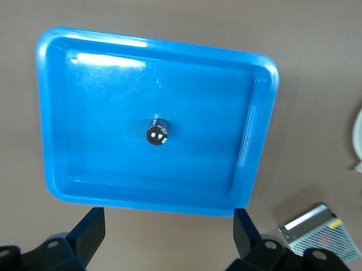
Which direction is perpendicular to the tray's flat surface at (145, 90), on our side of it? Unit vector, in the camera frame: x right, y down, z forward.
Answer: [0.03, 0.29, -0.96]
